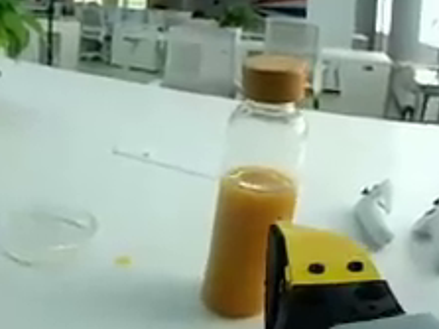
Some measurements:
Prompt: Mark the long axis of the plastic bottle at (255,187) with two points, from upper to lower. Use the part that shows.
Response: (280,56) and (219,315)

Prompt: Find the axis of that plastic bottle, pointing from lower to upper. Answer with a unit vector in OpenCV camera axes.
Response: (0.17, -0.94, -0.29)

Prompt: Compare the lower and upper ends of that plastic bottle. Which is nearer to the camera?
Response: the upper end

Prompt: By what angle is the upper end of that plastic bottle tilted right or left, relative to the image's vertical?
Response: right by 13°

